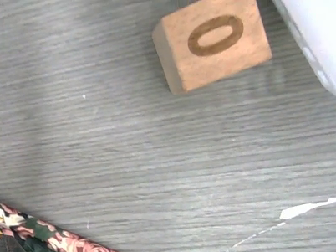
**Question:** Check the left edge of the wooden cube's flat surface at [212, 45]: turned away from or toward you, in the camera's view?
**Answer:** Toward me.

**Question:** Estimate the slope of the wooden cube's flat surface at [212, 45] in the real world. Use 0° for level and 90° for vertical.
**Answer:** 3 degrees.

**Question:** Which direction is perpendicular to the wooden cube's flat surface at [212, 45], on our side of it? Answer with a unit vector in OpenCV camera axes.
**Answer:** (0.11, 0.07, -0.99)

